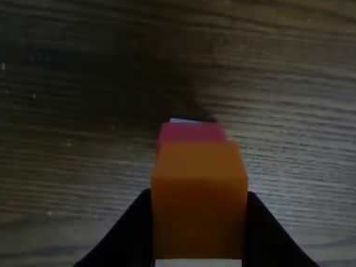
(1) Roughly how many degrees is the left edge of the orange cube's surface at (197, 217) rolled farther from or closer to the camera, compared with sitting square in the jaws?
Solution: closer by 4 deg
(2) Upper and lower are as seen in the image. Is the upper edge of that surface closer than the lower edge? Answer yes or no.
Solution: yes
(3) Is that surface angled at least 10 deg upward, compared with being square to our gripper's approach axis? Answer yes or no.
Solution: yes
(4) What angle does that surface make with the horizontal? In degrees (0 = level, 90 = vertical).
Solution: 6 deg
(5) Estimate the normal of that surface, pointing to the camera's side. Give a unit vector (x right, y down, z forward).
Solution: (-0.05, 0.20, -0.98)
